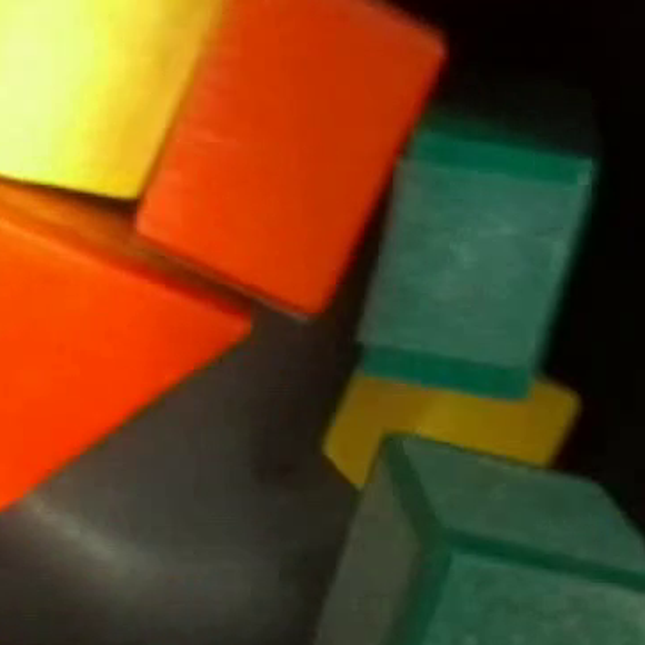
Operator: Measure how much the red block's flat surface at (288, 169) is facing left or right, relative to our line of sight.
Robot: 1° right
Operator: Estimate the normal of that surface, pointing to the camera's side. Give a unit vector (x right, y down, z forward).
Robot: (0.03, 0.23, -0.97)
